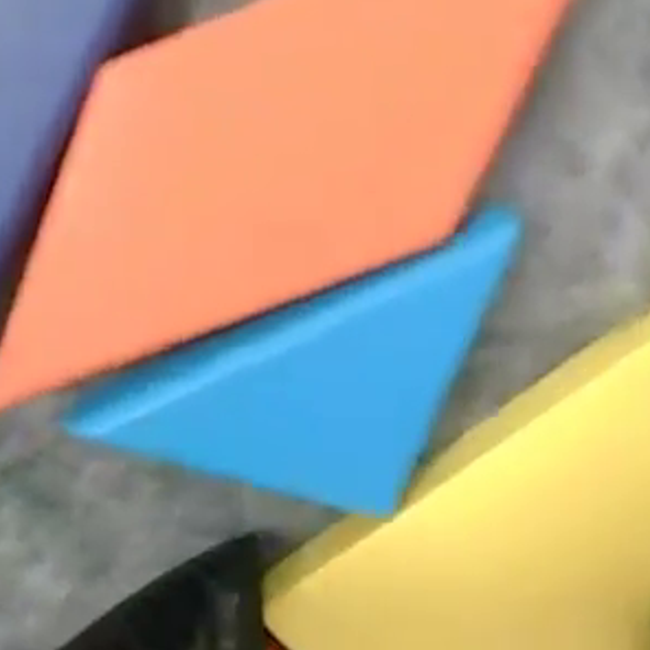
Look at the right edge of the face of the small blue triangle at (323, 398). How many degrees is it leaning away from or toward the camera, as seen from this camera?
7° away.
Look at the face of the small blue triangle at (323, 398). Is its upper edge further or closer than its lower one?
Closer.
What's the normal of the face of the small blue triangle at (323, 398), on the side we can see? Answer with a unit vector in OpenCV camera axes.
[0.11, 0.34, -0.93]
